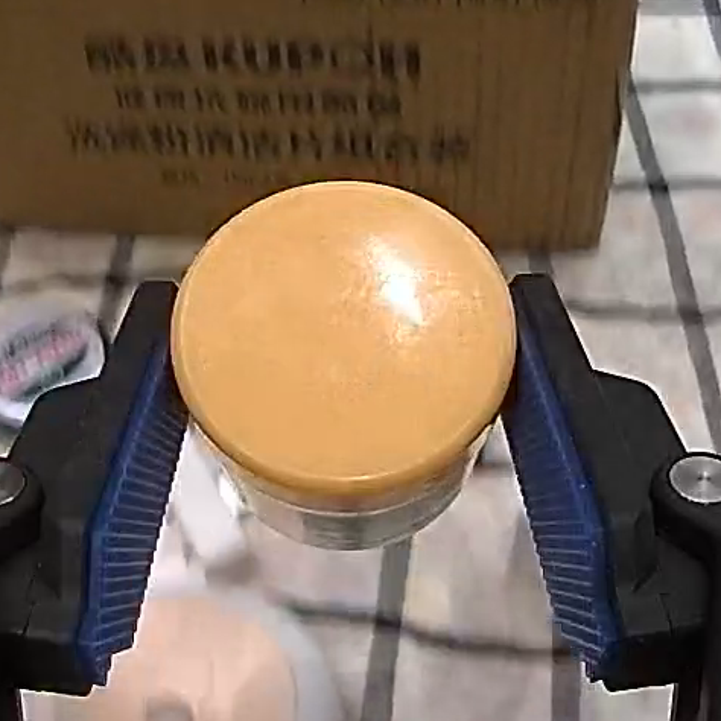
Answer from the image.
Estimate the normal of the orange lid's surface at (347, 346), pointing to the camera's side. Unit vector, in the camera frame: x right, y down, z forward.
(0.02, -0.35, -0.94)
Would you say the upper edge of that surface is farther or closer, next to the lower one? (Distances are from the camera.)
Farther.
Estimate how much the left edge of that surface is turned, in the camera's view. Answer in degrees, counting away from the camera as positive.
0
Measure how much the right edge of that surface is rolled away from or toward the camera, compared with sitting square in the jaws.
0°.
